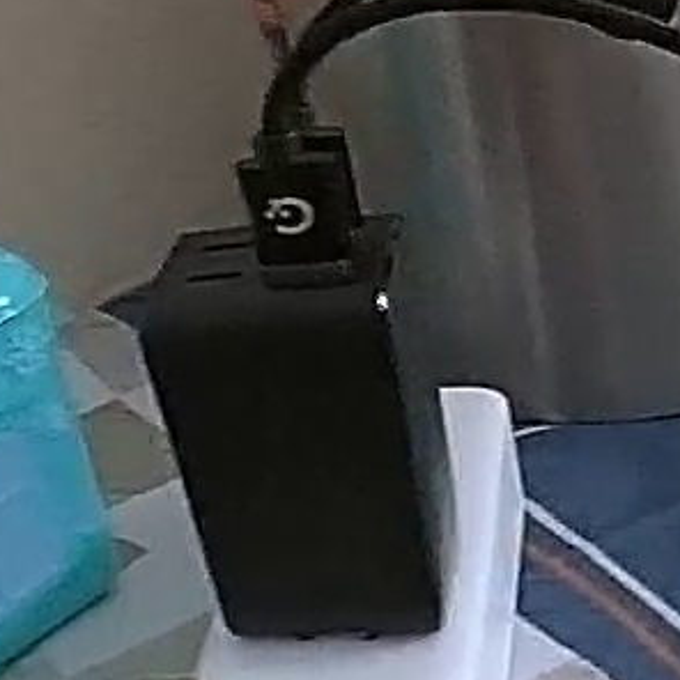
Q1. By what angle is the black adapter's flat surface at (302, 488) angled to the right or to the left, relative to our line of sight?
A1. 8° left

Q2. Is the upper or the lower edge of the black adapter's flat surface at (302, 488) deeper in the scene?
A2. lower

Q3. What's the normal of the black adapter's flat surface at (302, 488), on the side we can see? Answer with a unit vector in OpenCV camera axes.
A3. [-0.09, 0.45, -0.89]

